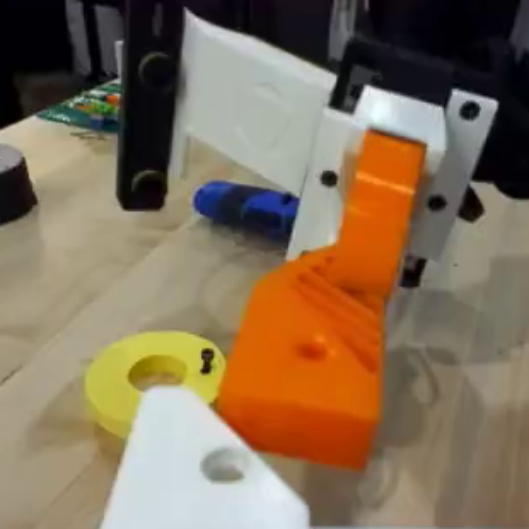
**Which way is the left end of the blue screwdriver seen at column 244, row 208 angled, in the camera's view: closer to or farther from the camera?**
Farther.

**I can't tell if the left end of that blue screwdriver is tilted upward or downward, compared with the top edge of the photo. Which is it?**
Up.

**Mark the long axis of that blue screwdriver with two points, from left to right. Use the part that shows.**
column 193, row 194 and column 293, row 221

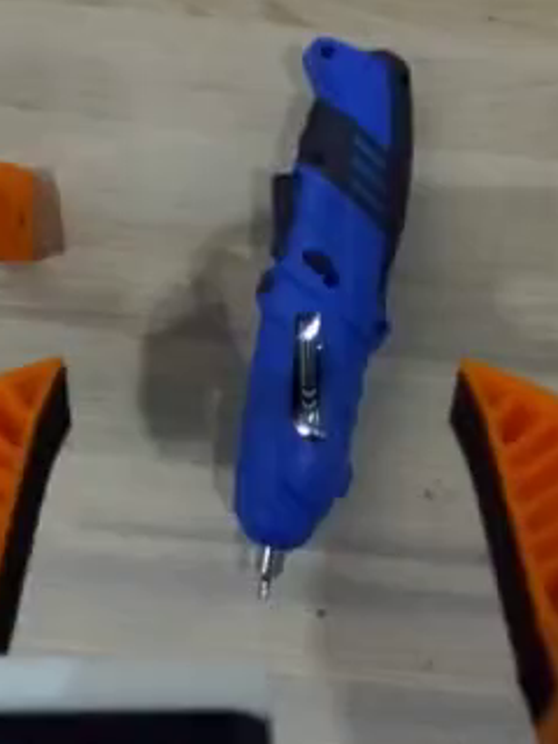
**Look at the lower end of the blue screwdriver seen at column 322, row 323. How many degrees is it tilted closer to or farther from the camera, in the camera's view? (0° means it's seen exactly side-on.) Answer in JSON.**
{"direction": "none", "degrees": 0}

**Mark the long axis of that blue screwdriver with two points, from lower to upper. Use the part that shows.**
column 268, row 597 and column 376, row 45

